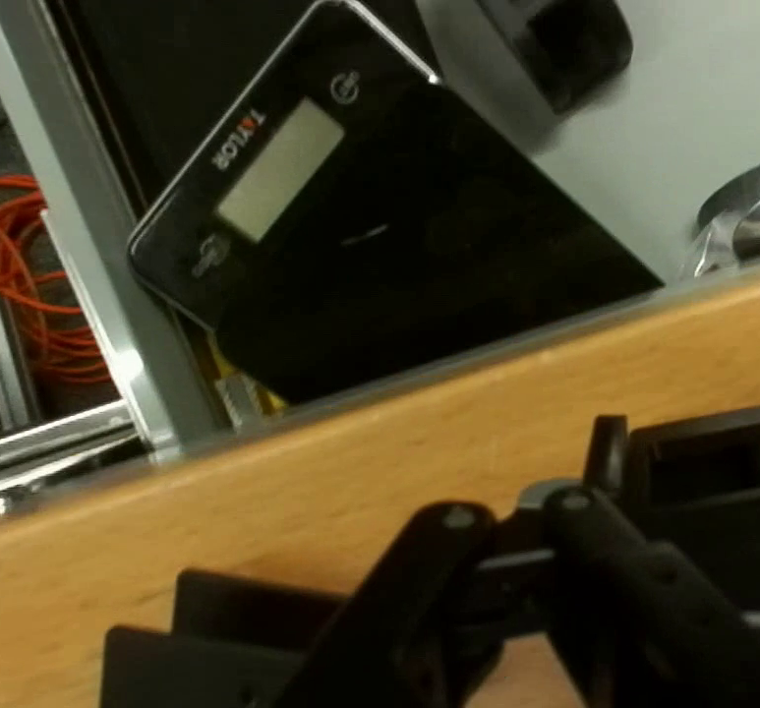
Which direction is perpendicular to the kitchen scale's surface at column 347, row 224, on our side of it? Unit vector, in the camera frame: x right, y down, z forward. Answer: x=-0.22, y=0.16, z=-0.96
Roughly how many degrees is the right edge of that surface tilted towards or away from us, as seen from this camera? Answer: 15° towards
